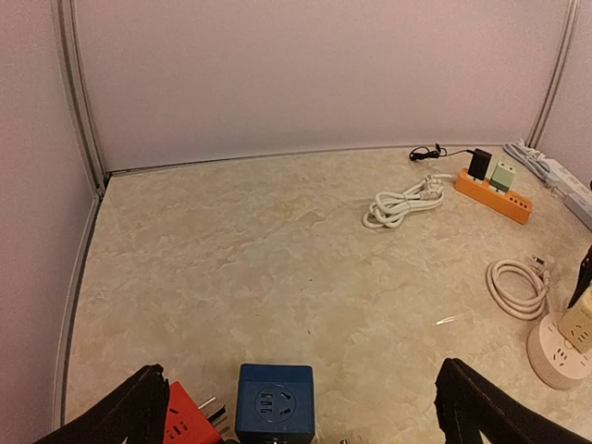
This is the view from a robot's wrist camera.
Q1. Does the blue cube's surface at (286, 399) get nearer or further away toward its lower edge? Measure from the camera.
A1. nearer

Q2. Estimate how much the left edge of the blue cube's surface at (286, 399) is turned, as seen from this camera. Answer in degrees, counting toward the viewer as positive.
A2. 2

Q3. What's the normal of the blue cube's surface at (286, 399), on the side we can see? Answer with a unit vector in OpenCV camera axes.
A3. (0.05, -0.77, -0.63)

